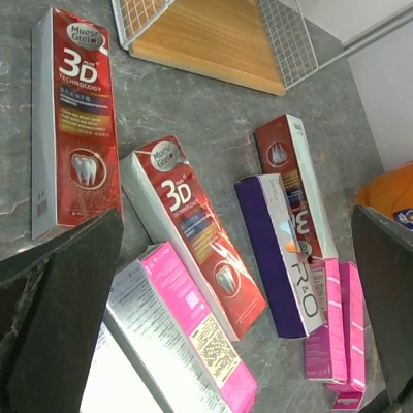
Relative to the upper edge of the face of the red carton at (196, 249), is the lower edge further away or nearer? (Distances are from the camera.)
Nearer.
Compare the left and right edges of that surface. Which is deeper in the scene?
Right.
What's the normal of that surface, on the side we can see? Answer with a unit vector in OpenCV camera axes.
[0.68, -0.32, -0.66]
